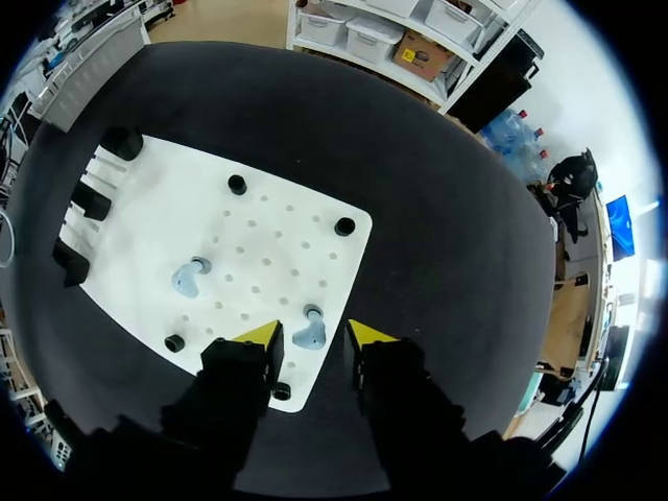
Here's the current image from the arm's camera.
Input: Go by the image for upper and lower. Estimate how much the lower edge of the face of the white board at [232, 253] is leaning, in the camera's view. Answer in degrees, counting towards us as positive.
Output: 8
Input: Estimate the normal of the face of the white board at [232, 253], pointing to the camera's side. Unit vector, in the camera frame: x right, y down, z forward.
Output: (0.22, -0.15, -0.97)
